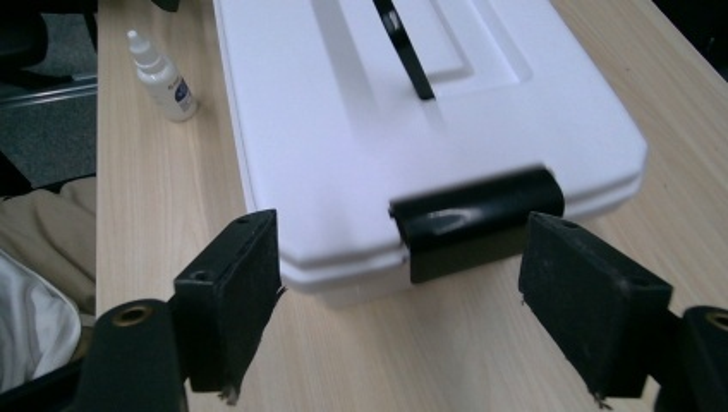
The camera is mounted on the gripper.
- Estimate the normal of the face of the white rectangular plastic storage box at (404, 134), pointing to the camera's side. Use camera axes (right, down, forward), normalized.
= [0.02, -0.41, -0.91]
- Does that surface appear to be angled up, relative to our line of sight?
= Yep.
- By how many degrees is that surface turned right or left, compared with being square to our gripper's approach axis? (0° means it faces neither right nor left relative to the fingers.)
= 1° right.
